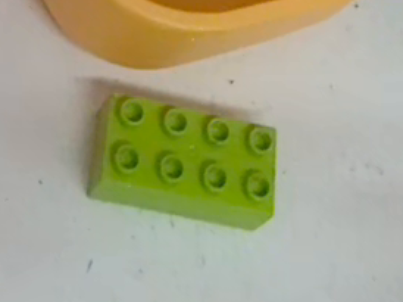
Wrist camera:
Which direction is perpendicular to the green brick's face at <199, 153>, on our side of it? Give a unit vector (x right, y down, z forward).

x=0.34, y=-0.31, z=-0.89

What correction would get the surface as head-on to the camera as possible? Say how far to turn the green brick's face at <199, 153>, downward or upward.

Turn it 19° downward

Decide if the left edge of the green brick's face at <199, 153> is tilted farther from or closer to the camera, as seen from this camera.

Closer to the camera

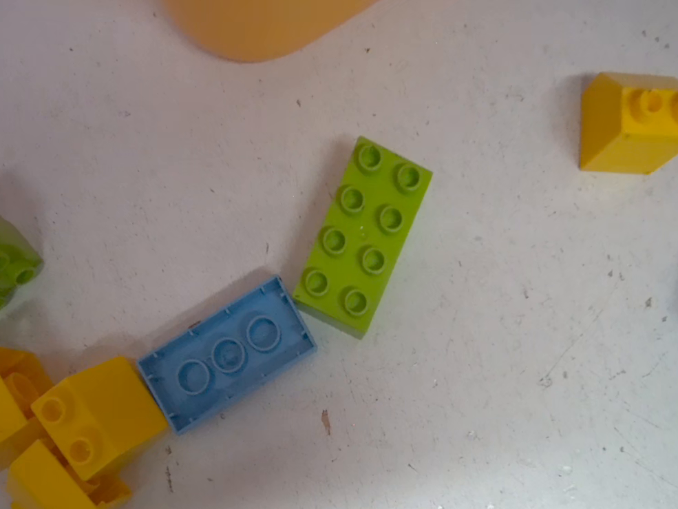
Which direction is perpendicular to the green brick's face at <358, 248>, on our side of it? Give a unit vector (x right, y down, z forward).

x=0.04, y=-0.27, z=-0.96

